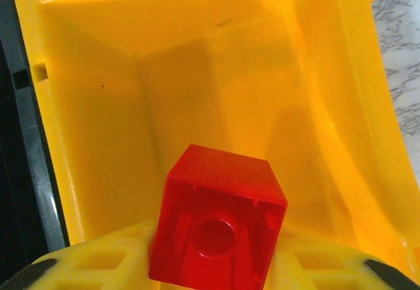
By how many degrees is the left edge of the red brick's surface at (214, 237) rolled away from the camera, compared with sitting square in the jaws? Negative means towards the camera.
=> 5
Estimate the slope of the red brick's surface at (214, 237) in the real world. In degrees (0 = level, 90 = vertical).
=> 7 deg
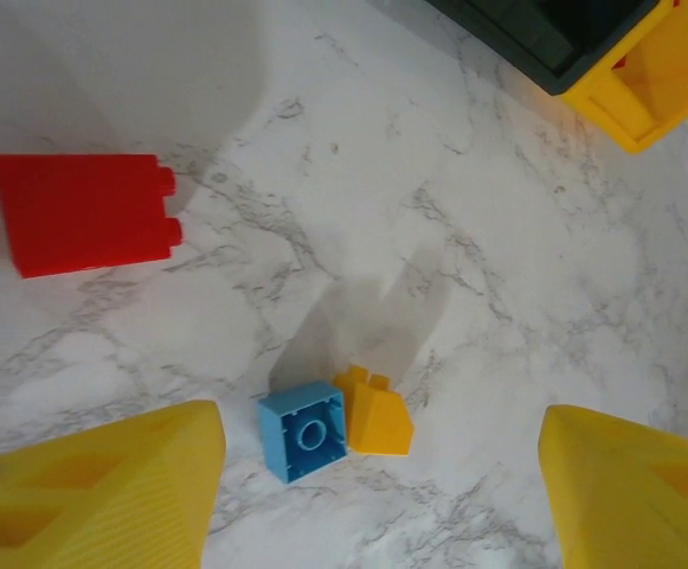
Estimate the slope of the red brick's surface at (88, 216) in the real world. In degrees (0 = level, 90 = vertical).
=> 1 deg
